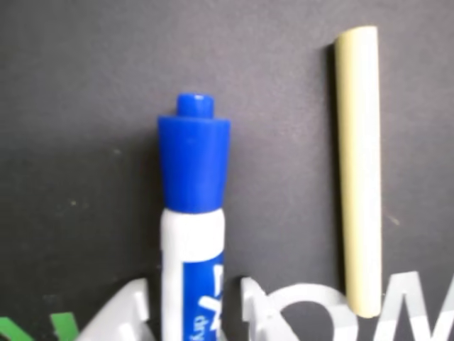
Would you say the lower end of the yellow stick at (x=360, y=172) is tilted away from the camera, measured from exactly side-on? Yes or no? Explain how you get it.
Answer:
Ends: lower (x=363, y=317); upper (x=355, y=28)
Axis, upper to lower (right, down, forward): x=0.15, y=0.96, z=0.22
Result: yes
